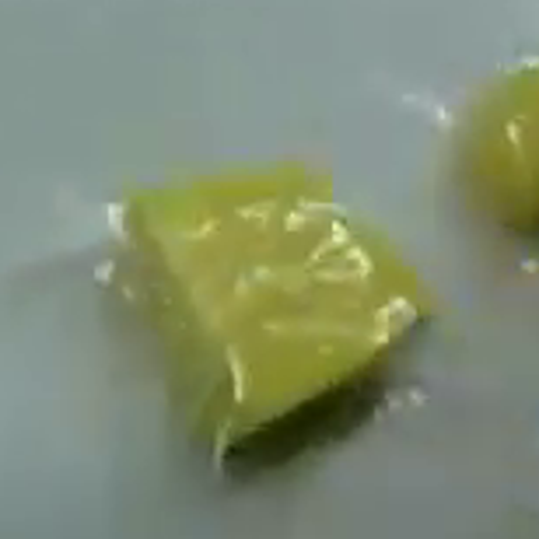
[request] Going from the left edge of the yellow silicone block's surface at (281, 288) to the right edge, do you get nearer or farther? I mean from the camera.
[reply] farther
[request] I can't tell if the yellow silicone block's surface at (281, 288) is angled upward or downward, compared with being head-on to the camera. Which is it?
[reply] upward
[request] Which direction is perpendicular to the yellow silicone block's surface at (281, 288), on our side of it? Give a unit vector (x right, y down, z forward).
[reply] x=0.33, y=-0.51, z=-0.79
